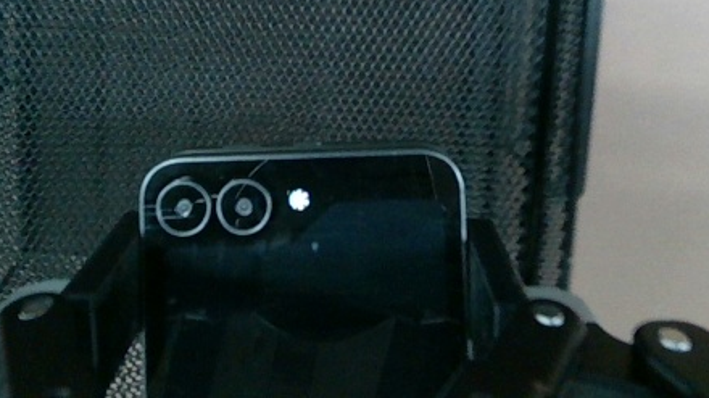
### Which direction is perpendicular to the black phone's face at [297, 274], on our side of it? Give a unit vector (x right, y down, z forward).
x=0.01, y=0.22, z=-0.98

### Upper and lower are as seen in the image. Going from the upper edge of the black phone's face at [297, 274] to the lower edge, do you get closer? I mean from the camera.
no

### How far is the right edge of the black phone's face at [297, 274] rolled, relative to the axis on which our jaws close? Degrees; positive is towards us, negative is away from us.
0

